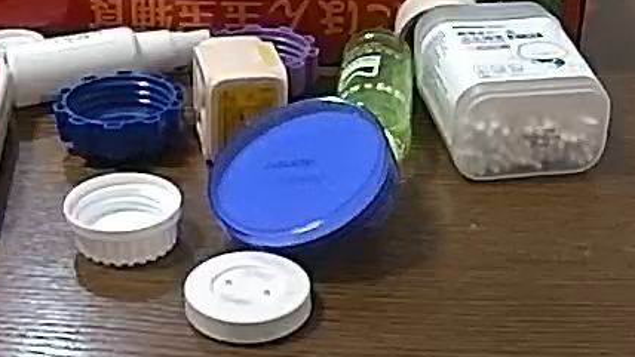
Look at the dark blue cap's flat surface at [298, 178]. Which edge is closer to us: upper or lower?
the lower edge
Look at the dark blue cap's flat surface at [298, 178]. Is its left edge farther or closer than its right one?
farther
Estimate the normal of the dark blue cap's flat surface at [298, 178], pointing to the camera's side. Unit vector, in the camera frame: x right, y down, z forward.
x=-0.28, y=-0.68, z=-0.67
